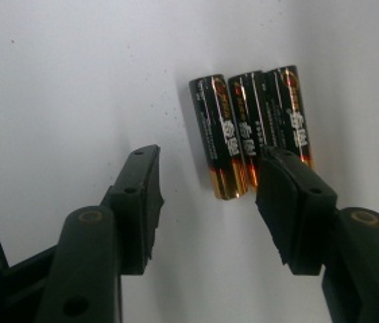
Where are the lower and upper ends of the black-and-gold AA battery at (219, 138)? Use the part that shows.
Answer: (233, 198) and (205, 77)
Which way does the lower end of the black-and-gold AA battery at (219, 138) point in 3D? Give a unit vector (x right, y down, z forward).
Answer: [0.24, 0.96, 0.13]
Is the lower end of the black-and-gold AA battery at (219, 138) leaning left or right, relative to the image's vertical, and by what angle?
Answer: right by 13°
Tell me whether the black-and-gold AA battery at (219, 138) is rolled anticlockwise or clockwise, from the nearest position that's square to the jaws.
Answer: anticlockwise
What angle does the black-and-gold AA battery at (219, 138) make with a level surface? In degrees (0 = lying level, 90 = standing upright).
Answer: 3°
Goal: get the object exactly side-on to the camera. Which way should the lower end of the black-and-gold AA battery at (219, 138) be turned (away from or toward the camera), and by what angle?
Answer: turn it toward the camera by 4°
